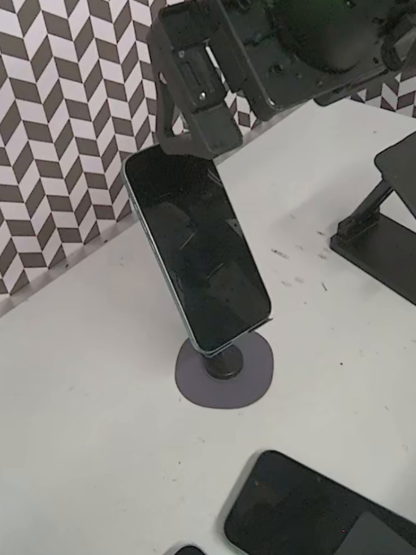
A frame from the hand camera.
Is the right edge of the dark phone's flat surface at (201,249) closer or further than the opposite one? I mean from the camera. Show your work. Normal (right, down, forward): [0.44, -0.06, -0.90]
Result: Further.
